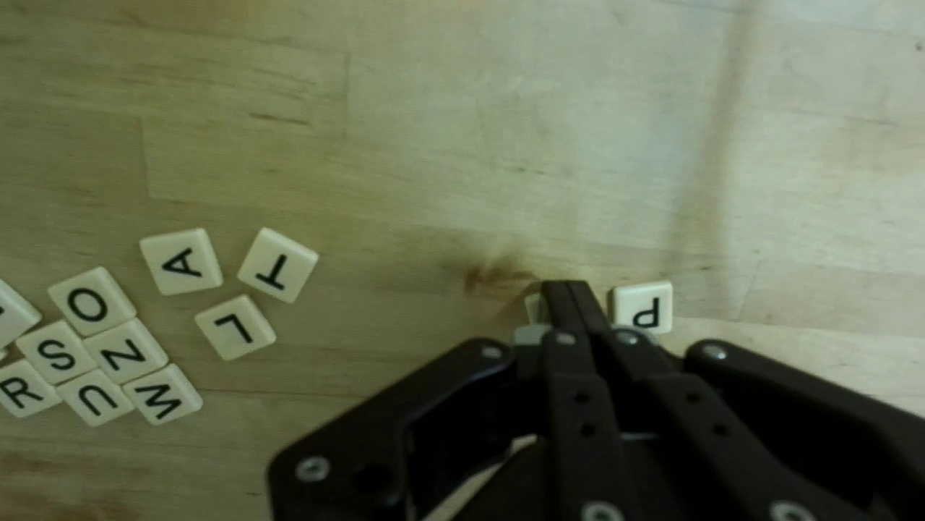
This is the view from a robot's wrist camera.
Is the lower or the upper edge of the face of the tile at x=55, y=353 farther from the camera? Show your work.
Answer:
Normal (right, down, forward): (0.05, 0.38, -0.92)
Result: Lower
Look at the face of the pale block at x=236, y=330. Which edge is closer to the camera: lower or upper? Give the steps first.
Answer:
Normal (right, down, forward): (0.07, 0.35, -0.93)
Result: Upper
